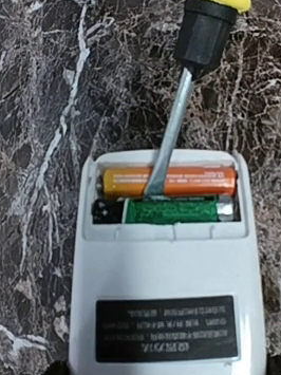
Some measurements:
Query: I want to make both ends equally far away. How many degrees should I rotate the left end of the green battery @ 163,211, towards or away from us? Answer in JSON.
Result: {"turn": "towards", "degrees": 1}
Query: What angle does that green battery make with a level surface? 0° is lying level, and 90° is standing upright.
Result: 18°.
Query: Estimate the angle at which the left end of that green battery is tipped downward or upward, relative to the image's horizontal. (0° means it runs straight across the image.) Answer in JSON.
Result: {"direction": "down", "degrees": 1}
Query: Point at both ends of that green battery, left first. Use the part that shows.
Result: 93,212 and 234,210
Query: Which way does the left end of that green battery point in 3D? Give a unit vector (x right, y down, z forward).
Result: [-1.00, 0.02, 0.08]
